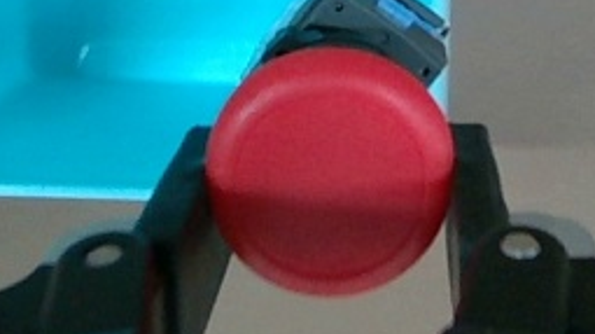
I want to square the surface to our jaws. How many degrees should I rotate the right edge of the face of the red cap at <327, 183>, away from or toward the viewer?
0 degrees

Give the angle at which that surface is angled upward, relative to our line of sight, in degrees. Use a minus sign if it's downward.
-24

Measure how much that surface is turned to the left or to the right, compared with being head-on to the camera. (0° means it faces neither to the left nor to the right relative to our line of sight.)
4 degrees left

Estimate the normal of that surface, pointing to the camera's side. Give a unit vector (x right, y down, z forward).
(-0.10, 0.39, -0.92)

